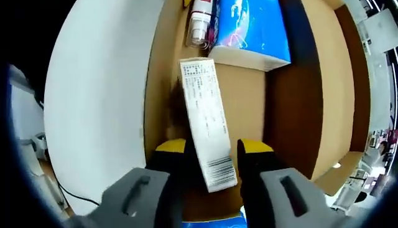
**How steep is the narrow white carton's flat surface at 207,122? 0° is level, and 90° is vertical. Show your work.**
Normal (right, down, forward): [0.16, -0.01, -0.99]
Up: [0.14, 0.07, -0.99]
Result: 5 degrees

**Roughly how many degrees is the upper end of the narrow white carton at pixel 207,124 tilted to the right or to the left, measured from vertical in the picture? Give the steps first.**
Ends: upper 194,57; lower 222,190
Result: left by 12 degrees

